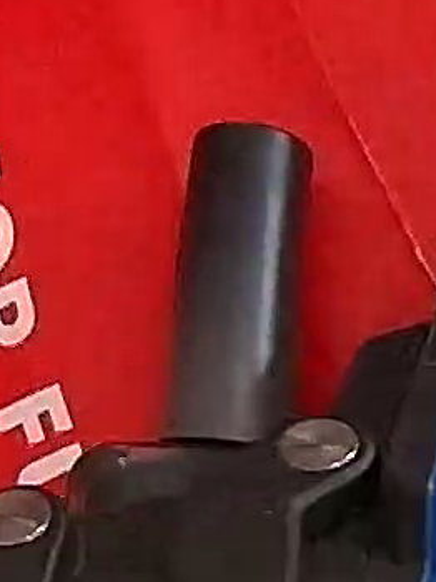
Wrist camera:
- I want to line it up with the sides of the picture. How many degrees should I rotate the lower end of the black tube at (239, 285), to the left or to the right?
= turn it 5 degrees to the right
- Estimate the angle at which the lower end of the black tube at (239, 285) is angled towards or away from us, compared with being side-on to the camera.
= 22 degrees towards us
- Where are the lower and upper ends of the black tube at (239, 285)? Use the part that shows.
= (227, 446) and (258, 123)
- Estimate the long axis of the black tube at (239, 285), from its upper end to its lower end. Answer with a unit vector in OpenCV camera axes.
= [-0.12, 0.92, -0.36]
